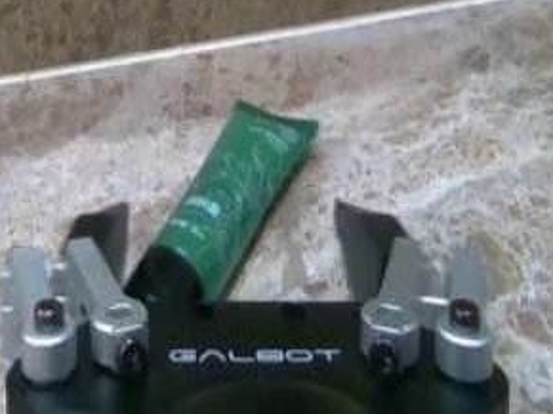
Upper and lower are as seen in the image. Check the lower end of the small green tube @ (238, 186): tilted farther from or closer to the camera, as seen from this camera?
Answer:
Closer
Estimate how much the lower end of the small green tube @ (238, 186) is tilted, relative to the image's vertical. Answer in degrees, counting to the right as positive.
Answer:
-33
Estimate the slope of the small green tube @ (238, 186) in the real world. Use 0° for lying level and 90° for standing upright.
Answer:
51 degrees
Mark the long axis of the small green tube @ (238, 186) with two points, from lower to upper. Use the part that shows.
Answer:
(179, 276) and (295, 99)
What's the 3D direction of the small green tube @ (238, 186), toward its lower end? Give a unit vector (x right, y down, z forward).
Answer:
[-0.44, 0.57, -0.70]
